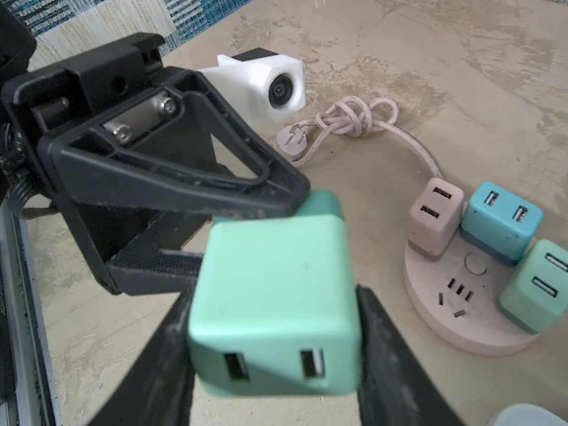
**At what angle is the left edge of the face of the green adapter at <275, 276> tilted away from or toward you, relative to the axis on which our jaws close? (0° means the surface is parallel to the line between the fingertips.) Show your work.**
Normal (right, down, forward): (-0.12, -0.68, -0.72)
Line between the fingertips: (1.00, -0.01, 0.04)
Result: away by 8 degrees

